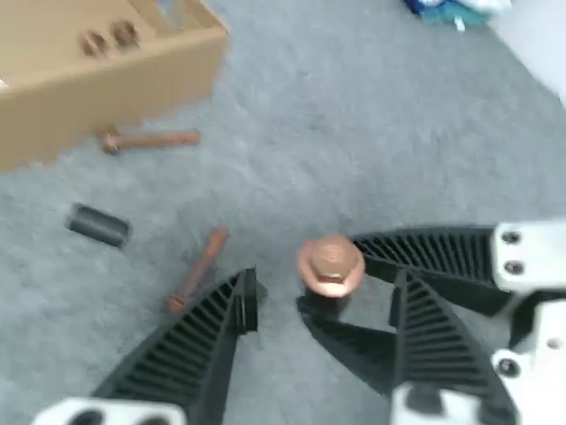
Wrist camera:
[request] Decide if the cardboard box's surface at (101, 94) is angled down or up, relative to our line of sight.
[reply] down
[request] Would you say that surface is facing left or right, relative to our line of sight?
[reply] right
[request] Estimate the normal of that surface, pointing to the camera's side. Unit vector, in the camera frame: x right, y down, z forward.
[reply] [0.63, 0.75, -0.20]
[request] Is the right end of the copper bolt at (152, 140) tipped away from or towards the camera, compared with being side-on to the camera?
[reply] away
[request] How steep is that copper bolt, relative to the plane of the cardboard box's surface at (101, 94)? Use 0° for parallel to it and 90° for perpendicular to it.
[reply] 17°
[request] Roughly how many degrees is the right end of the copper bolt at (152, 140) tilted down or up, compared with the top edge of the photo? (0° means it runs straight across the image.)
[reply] up by 3°
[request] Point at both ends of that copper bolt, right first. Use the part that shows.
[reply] (200, 138) and (99, 143)
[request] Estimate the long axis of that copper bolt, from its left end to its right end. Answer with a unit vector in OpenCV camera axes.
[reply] [0.81, -0.15, 0.56]
